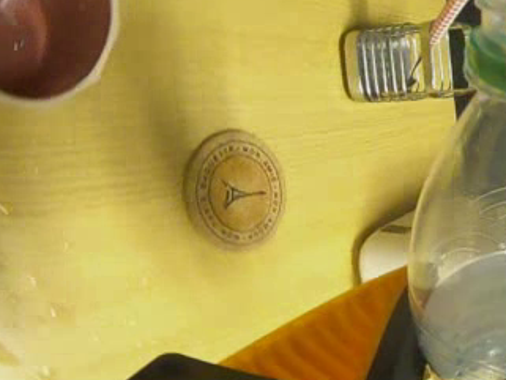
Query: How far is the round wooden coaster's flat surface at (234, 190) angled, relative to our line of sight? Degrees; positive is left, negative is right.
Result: -44
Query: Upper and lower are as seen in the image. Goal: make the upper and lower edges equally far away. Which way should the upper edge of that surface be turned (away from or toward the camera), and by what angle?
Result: Turn it away from the camera by 2°
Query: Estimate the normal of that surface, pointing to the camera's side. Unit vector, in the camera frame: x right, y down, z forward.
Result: (0.73, 0.01, -0.69)
